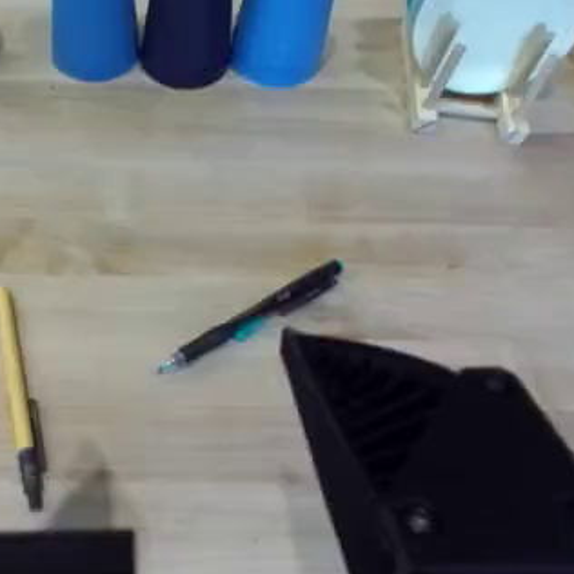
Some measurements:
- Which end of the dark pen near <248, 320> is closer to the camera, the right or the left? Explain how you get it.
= Ends: right <344, 268>; left <157, 370>
Axis, left to right (right, down, forward): [0.77, -0.43, 0.46]
Result: the left end
